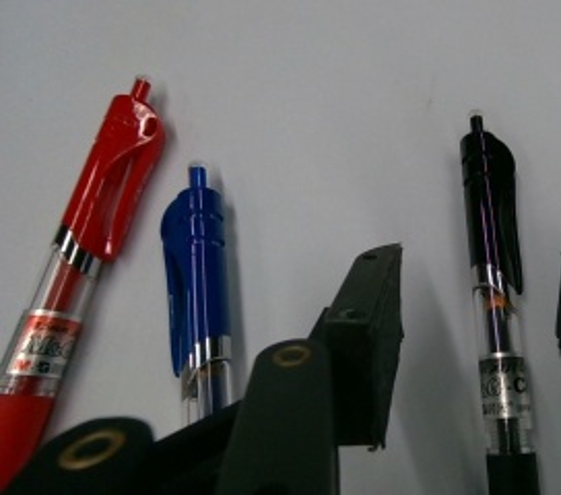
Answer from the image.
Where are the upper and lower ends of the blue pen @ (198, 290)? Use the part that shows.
(192, 165) and (205, 418)
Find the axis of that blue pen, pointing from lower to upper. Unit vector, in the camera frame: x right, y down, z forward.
x=-0.10, y=-0.92, z=0.39
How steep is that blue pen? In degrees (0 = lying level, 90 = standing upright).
1°.
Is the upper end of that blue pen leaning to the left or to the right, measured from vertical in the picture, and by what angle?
To the left by 3°.
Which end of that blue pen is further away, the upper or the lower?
The upper end.
